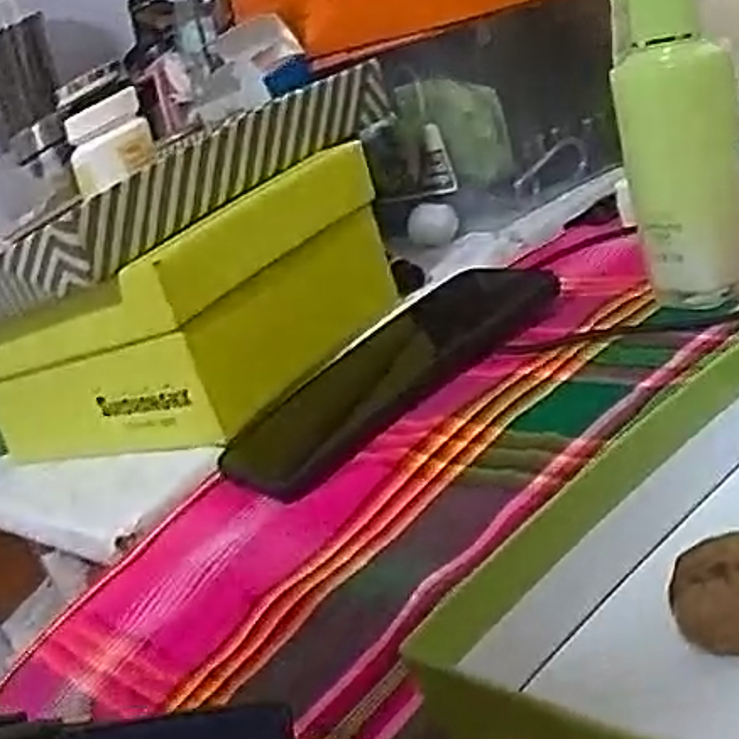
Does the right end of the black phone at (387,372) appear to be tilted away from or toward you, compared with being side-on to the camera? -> away
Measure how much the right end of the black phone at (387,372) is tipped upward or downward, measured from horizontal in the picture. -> 36 degrees up
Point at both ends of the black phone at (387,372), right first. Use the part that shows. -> (550,263) and (233,492)
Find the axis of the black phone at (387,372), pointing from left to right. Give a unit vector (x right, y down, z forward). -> x=0.79, y=-0.52, z=0.33
